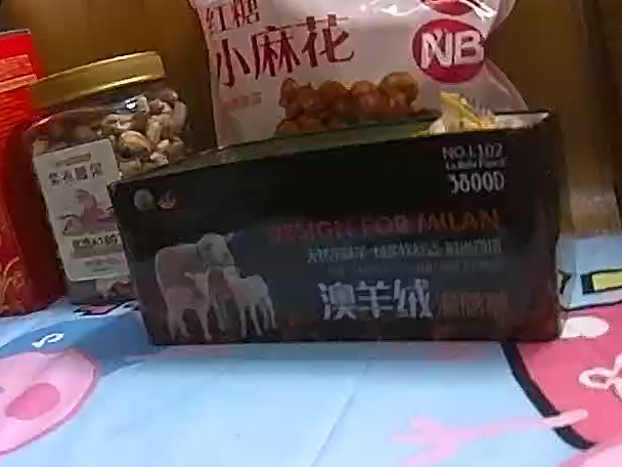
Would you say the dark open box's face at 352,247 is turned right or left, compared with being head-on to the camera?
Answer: left
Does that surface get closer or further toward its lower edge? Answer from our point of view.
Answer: further
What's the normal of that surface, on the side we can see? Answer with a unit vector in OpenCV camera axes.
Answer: [-0.37, 0.23, -0.90]
